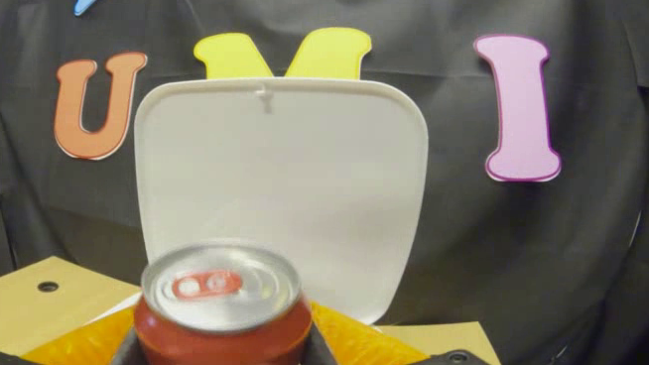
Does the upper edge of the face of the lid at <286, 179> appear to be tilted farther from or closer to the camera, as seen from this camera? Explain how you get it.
Normal (right, down, forward): x=-0.08, y=0.23, z=-0.97
Result: closer

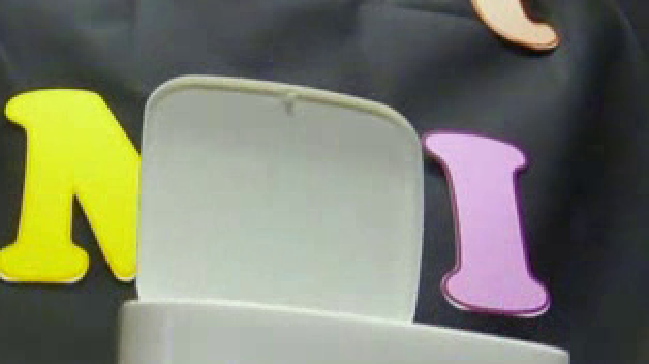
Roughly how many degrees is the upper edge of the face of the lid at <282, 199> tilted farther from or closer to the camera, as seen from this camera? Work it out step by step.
Normal (right, down, forward): x=0.25, y=-0.16, z=-0.95
Result: farther by 8 degrees

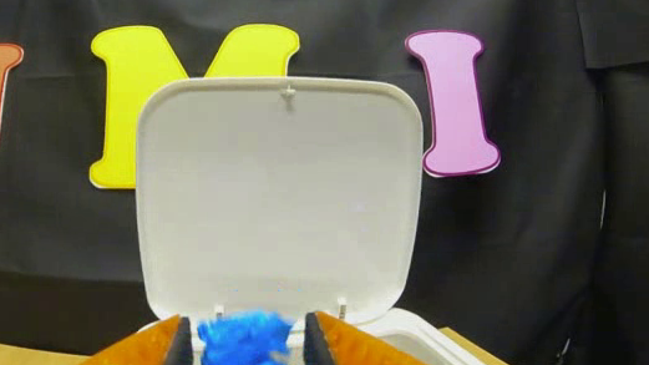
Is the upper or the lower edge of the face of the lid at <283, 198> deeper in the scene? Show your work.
Normal (right, down, forward): x=0.22, y=0.22, z=-0.95
Result: lower

